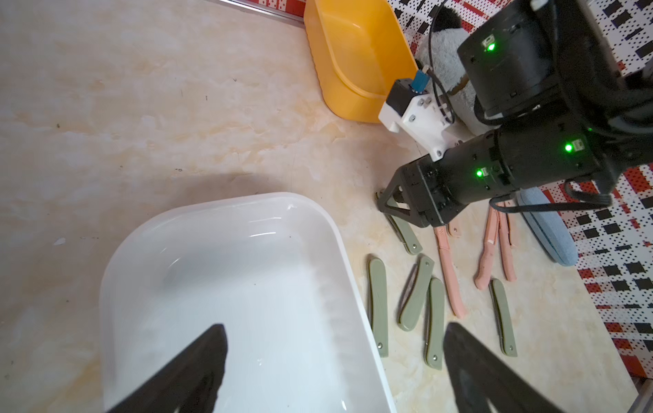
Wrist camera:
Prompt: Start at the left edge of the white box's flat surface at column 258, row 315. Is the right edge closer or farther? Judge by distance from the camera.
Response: Farther.

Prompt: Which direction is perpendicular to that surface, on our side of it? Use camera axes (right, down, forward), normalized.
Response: (0.39, -0.36, -0.85)

